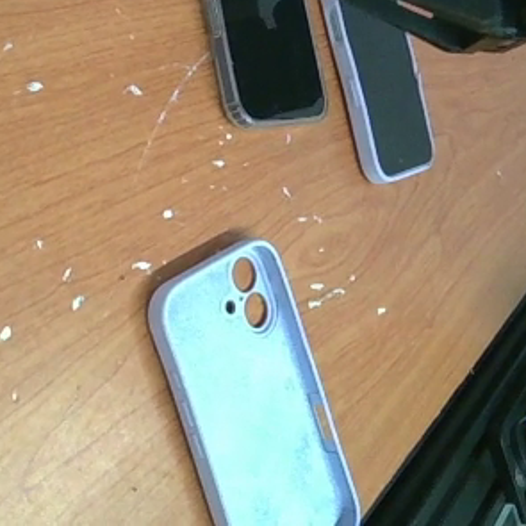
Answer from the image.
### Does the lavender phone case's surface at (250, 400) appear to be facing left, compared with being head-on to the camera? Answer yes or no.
no

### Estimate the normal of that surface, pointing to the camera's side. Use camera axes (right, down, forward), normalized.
x=0.72, y=-0.06, z=-0.69

